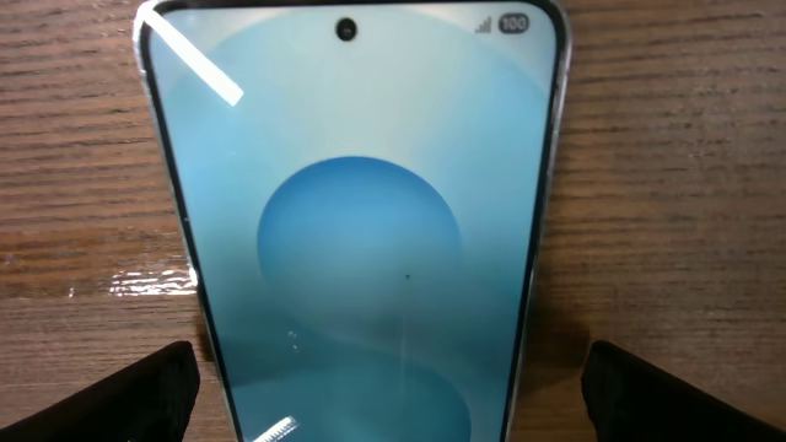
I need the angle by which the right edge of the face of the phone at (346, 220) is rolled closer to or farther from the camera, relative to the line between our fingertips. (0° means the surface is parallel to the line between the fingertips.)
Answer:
1 degree closer
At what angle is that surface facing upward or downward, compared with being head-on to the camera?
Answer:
23 degrees down
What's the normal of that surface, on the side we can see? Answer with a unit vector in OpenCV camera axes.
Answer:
[-0.02, 0.39, -0.92]
